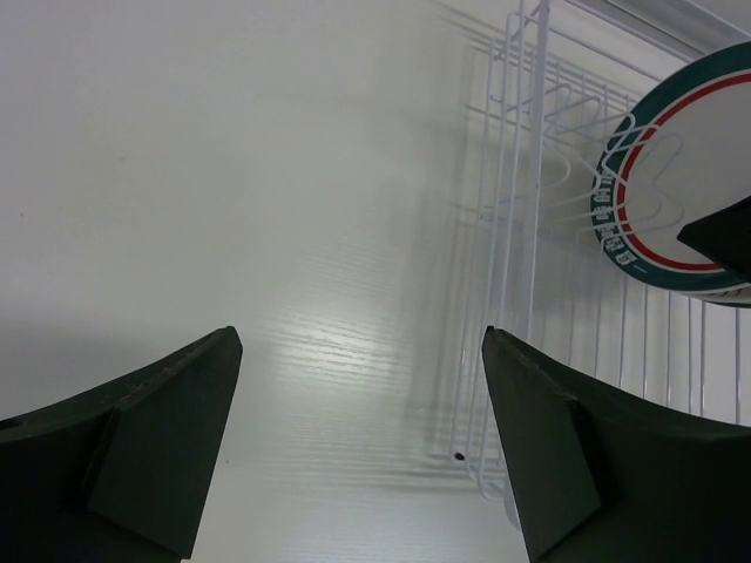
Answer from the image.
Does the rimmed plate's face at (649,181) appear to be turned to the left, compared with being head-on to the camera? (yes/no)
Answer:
yes
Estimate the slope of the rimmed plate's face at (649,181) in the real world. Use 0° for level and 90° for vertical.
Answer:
79 degrees
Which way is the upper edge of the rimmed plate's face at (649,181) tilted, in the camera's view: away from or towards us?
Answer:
away
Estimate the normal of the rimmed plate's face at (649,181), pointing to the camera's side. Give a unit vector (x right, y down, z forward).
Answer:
[-0.84, -0.13, -0.52]
